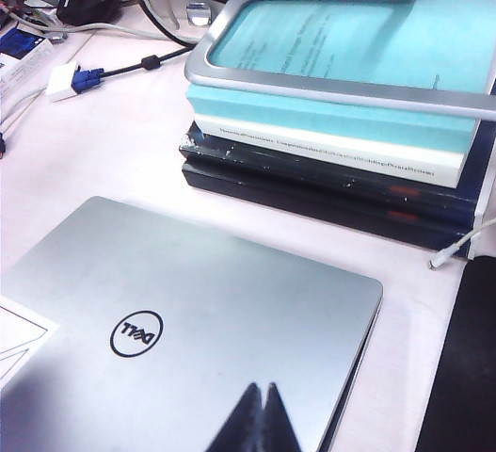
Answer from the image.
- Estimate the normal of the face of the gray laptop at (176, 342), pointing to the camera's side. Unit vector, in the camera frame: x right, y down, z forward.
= (-0.29, -0.52, -0.81)
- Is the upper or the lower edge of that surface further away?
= Upper
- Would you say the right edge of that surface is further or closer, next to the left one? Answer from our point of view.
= Closer
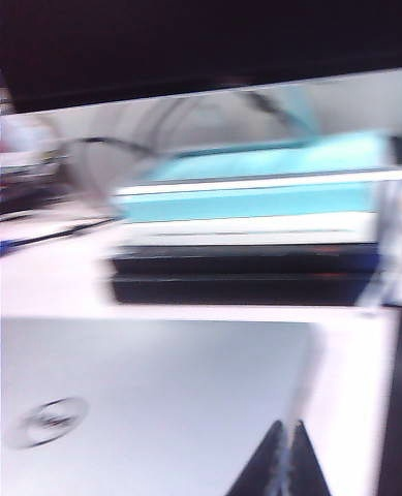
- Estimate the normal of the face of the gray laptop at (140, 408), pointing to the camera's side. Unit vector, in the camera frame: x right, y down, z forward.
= (-0.23, -0.88, -0.41)
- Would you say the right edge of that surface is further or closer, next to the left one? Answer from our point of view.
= Closer
